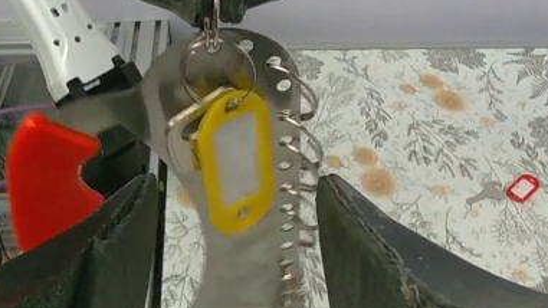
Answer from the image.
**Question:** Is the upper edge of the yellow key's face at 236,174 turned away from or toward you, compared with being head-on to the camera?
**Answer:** Toward

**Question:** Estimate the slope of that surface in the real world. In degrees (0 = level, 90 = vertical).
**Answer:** 71°

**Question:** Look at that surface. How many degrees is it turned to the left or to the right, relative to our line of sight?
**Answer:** 21° right

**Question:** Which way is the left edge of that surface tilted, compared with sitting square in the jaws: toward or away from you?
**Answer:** Toward

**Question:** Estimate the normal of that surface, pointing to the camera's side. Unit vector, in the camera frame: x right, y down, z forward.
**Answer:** x=0.37, y=0.43, z=-0.82

